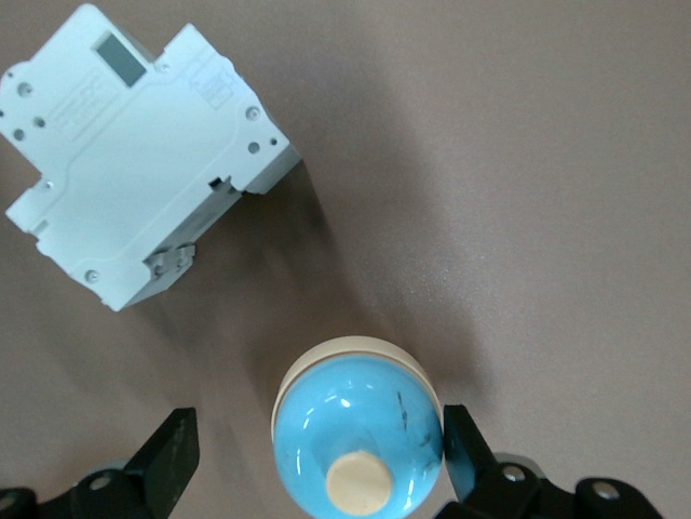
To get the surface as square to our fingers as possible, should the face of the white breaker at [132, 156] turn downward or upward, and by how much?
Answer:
0 deg.
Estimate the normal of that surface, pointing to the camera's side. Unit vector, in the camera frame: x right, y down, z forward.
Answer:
x=0.00, y=0.11, z=-0.99
